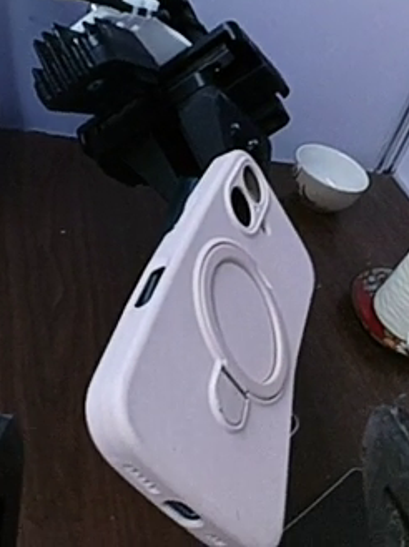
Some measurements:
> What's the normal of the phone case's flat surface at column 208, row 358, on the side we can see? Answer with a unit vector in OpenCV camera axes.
x=0.80, y=-0.34, z=-0.49
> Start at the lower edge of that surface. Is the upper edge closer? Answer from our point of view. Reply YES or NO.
NO
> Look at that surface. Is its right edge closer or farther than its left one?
Farther.
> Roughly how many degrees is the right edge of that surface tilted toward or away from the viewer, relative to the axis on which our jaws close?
Away from the viewer by 53°.
